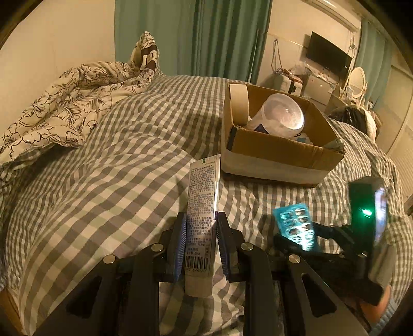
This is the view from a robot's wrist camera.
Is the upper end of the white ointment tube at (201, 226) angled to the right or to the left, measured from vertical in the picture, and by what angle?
Right by 4 degrees
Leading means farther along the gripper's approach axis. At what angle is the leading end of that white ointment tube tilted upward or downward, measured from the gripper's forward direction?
Up by 52 degrees
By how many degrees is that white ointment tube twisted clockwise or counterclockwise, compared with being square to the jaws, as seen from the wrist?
CW by 5 degrees
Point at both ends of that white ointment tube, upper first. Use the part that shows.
(205, 153) and (196, 297)
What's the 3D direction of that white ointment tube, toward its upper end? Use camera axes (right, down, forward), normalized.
[0.05, -0.90, 0.44]
